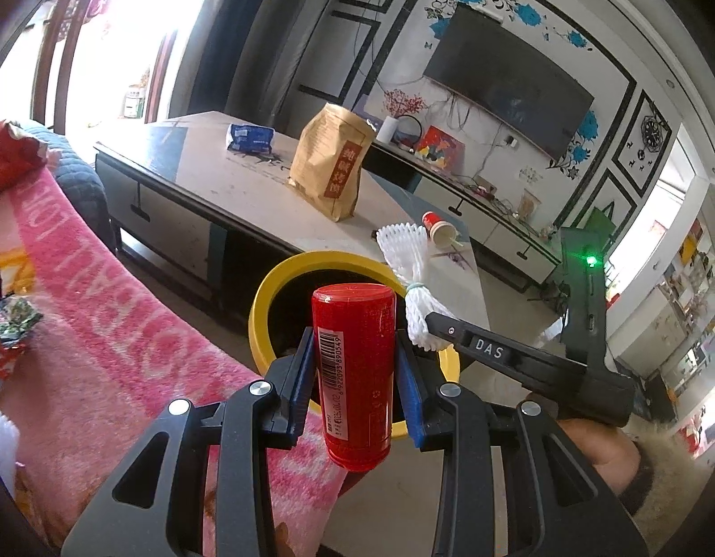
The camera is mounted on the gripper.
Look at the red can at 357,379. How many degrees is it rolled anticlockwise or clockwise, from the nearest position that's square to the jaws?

2° anticlockwise

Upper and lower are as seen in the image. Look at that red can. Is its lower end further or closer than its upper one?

further

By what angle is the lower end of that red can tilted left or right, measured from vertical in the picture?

1° right

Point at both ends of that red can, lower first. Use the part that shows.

359,473 and 355,283

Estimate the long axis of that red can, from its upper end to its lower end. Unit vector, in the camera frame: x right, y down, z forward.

[0.02, 1.00, 0.09]

